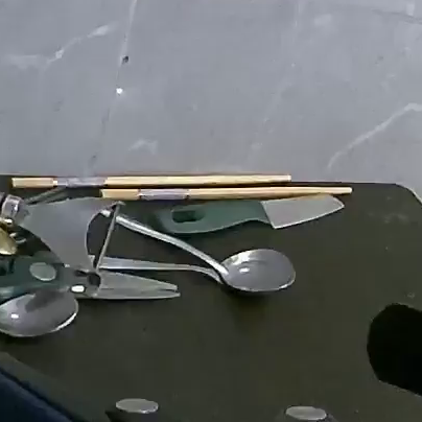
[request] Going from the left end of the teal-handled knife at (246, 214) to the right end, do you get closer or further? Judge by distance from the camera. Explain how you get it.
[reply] Ends: right (342, 206); left (149, 221)
Axis, left to right (right, down, forward): (0.73, -0.04, 0.68)
Result: Further
